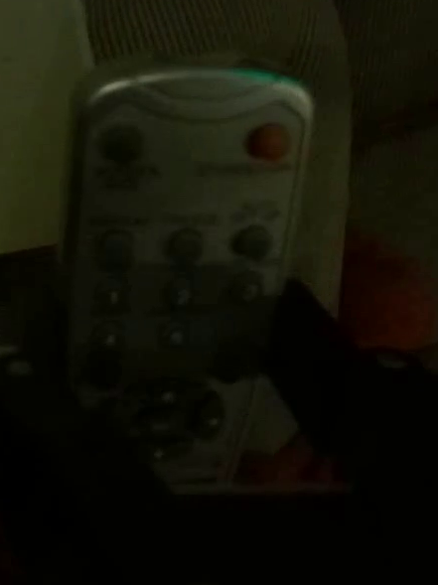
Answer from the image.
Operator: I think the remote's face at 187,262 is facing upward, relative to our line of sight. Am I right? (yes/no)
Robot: no
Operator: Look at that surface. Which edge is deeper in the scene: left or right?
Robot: right
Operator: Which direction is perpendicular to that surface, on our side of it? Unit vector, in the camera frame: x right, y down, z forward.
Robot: x=0.32, y=0.42, z=-0.85
